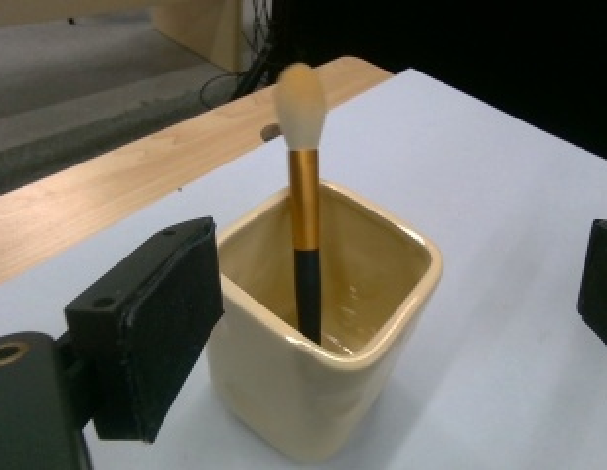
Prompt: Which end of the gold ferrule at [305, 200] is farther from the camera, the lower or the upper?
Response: Lower

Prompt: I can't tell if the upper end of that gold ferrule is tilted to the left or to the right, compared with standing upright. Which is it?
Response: Left

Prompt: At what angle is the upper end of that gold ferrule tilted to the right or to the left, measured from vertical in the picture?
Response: 0°

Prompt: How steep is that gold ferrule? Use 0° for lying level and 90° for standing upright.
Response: 57°

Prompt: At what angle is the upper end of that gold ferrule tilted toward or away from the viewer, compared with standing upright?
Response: Away by 32°

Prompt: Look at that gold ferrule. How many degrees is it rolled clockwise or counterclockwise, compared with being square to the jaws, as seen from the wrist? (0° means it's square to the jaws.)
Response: CW by 2°

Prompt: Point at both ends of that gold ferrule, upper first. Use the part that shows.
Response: [305, 149] and [305, 249]

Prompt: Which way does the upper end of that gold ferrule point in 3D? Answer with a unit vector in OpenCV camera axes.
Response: [0.00, -0.97, -0.24]

